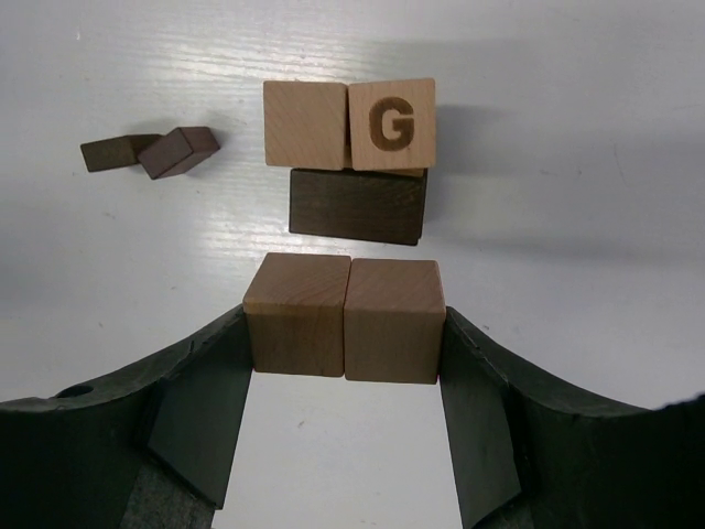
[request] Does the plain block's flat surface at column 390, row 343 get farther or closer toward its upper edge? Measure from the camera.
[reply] Closer
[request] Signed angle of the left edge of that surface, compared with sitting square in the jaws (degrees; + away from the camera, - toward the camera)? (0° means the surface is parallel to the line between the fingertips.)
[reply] 4
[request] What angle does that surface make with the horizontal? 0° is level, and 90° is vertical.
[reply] 10°
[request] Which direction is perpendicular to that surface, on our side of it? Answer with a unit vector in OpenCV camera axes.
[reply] (-0.10, 0.46, -0.88)
